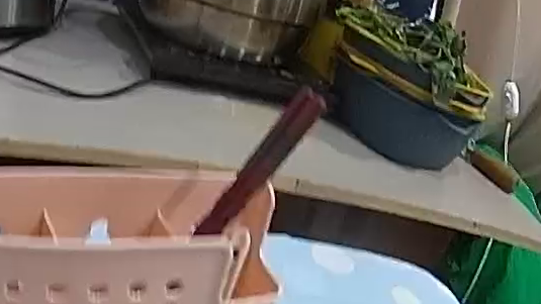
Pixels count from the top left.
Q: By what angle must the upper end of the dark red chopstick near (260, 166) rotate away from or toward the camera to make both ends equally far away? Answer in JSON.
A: {"turn": "away", "degrees": 8}
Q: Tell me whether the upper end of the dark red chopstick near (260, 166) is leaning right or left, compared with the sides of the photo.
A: right
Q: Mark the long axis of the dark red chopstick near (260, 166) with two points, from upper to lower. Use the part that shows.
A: (316, 92) and (201, 239)
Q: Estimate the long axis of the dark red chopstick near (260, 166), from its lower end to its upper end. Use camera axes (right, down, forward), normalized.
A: [0.63, -0.77, -0.10]
